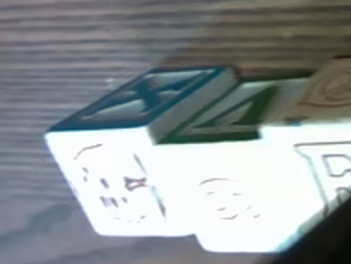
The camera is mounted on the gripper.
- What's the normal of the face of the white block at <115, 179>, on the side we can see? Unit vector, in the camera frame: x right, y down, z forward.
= x=-0.64, y=0.51, z=-0.57
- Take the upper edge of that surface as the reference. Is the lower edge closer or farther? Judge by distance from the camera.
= farther
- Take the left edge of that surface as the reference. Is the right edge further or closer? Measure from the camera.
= closer
